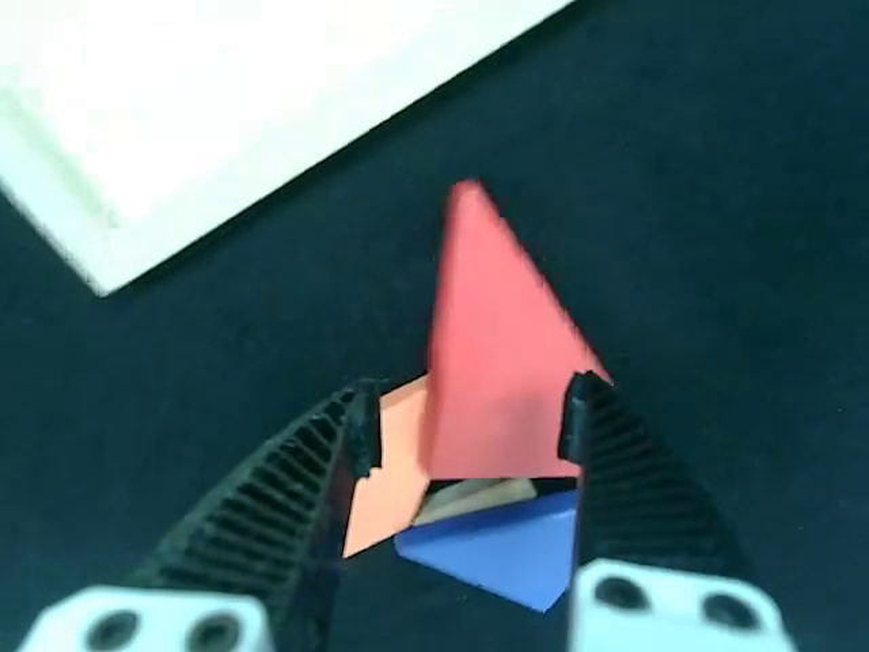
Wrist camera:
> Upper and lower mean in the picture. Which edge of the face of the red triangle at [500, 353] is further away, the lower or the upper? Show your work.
Normal (right, down, forward): x=0.12, y=0.39, z=-0.91
Result: The lower edge
